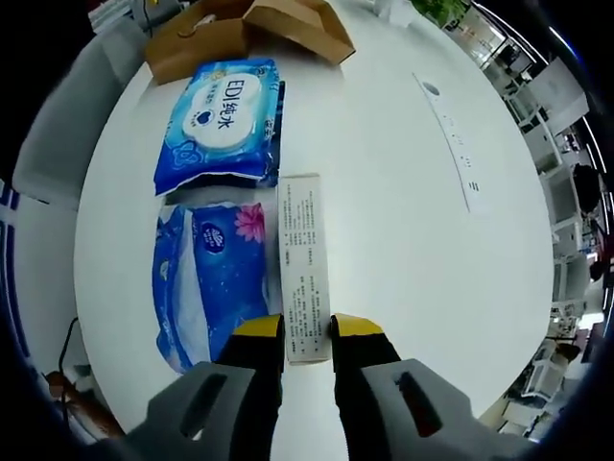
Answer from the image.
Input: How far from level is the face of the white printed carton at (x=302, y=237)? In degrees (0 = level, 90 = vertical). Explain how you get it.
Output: Normal (right, down, forward): x=0.01, y=-0.14, z=-0.99
Up: x=0.12, y=-0.19, z=-0.97
Result: 7 degrees
